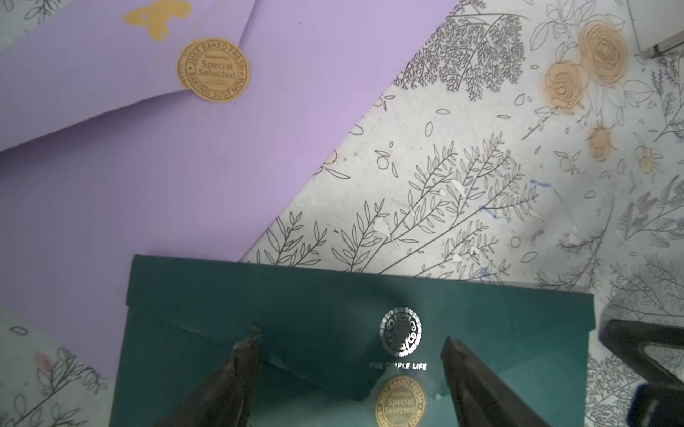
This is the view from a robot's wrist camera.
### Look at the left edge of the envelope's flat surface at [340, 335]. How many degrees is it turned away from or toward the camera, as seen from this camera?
toward the camera by 11°

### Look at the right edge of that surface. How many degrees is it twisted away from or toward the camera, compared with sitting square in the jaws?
away from the camera by 11°

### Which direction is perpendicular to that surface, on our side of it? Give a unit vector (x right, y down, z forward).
[0.18, -0.06, -0.98]

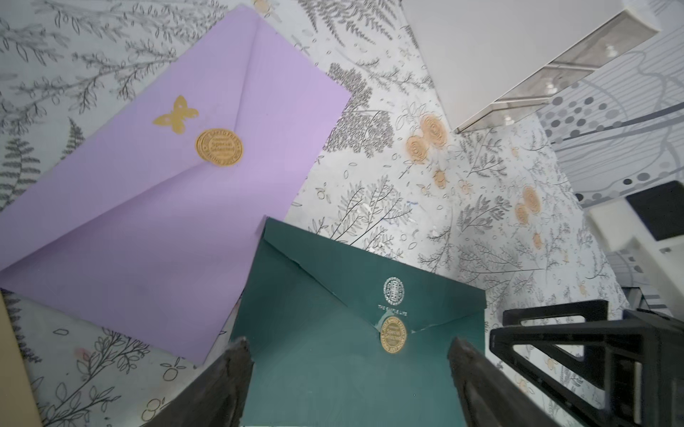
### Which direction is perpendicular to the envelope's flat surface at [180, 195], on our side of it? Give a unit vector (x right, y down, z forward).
[0.44, -0.25, -0.86]

